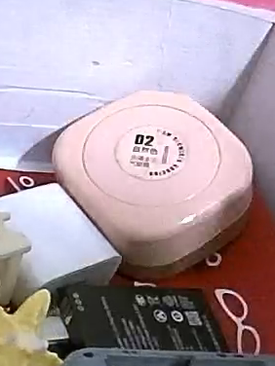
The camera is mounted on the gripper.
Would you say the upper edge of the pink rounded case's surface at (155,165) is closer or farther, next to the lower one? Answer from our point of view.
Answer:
farther
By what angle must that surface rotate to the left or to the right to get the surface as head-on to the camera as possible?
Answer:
turn it 2° right
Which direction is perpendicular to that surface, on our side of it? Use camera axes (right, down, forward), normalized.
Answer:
x=-0.05, y=-0.58, z=-0.81
